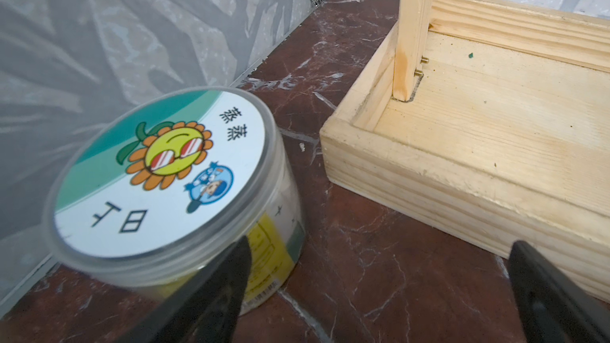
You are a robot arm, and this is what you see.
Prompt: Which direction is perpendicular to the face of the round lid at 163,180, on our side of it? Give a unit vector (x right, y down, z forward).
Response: x=-0.18, y=-0.53, z=-0.83

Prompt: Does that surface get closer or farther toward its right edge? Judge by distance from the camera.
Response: closer

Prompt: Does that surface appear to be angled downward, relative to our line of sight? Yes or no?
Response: no

